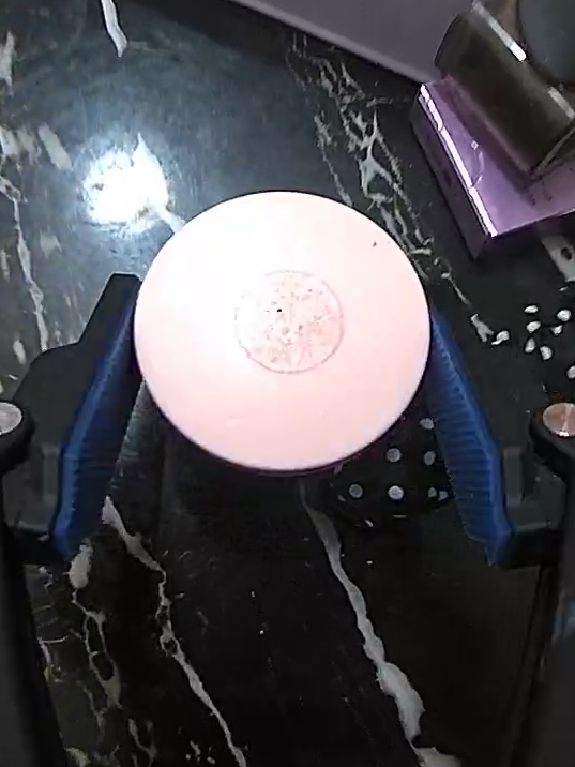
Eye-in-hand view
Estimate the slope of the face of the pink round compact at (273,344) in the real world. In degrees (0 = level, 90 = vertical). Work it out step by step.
Normal (right, down, forward): (0.06, -0.18, -0.98)
Up: (0.11, -0.20, -0.97)
Result: 3°.
